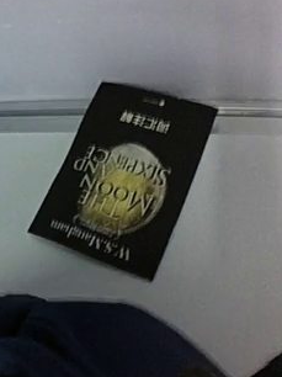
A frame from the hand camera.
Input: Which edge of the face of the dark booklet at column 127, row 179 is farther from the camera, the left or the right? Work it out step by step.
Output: Normal (right, down, forward): [-0.12, -0.40, -0.91]
Result: The left edge
